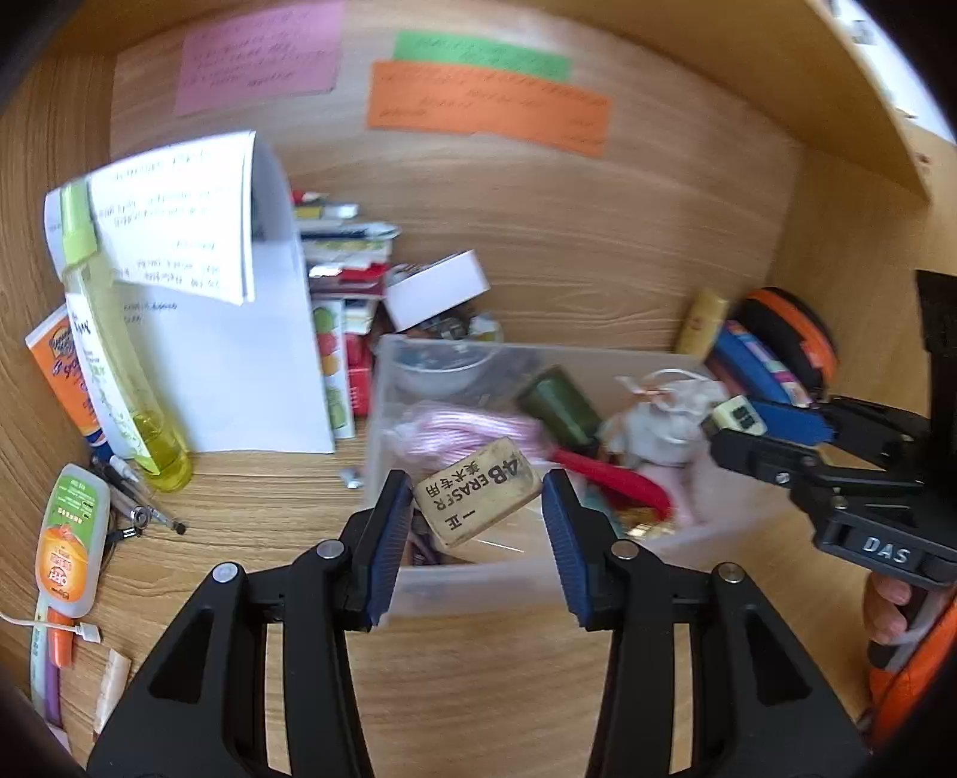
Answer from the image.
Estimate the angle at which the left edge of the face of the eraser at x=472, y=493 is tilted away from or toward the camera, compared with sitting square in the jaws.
4 degrees away
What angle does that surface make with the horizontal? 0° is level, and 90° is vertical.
19 degrees
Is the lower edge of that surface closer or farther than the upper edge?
closer
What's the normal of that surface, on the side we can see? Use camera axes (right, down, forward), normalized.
[-0.05, -0.57, -0.82]
